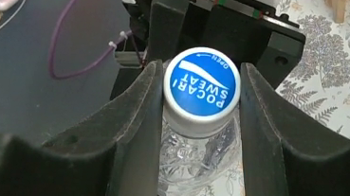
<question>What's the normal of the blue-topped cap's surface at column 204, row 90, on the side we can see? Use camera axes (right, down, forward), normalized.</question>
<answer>[0.12, -0.29, -0.95]</answer>
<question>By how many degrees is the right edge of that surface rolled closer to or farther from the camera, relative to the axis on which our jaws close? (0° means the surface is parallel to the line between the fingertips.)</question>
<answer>farther by 12°</answer>
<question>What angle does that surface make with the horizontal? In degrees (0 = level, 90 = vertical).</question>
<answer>27°</answer>
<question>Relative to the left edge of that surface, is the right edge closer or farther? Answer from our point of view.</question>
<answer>farther</answer>
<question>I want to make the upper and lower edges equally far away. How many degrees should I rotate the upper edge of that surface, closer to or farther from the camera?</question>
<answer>turn it closer to the camera by 18°</answer>
